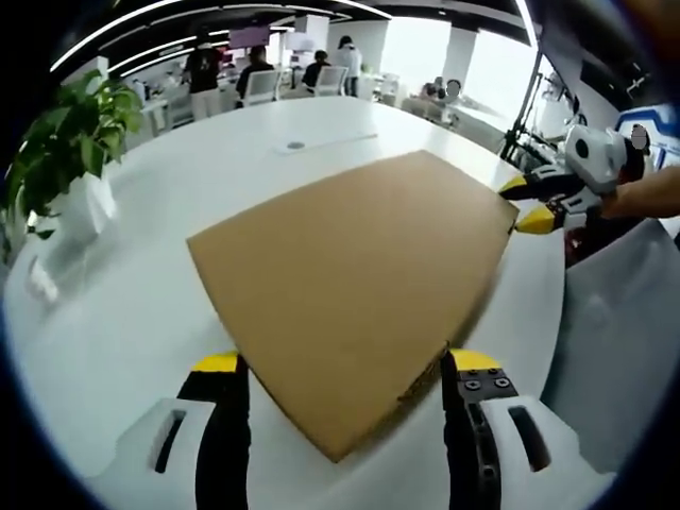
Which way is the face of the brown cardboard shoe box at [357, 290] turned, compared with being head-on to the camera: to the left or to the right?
To the right.
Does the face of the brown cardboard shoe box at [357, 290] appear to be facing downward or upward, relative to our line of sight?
Upward.
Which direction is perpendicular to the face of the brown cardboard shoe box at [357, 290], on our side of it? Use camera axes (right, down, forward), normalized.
x=0.07, y=-0.64, z=-0.76
